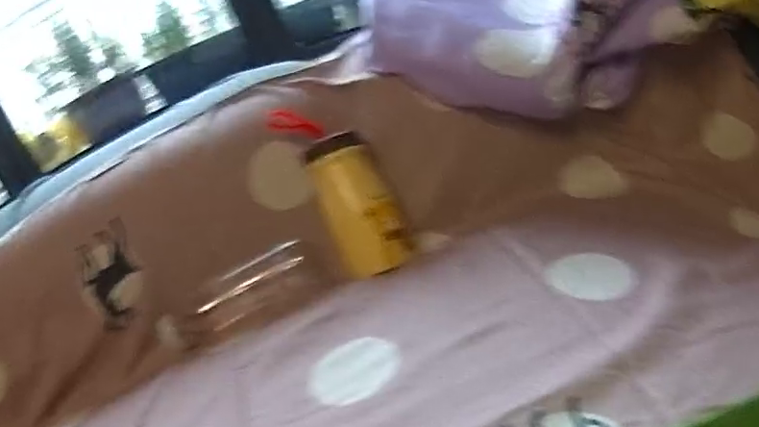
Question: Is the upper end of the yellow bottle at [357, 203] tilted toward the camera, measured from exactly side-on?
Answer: no

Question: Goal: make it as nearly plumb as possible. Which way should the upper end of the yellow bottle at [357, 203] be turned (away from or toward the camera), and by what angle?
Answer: turn it 32° toward the camera

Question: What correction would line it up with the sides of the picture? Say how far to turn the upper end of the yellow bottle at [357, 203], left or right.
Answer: turn it 21° right

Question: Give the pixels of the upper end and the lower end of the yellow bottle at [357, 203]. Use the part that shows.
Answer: [330, 135] and [383, 272]

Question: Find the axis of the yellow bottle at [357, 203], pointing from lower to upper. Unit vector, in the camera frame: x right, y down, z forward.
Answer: [-0.34, -0.92, 0.17]

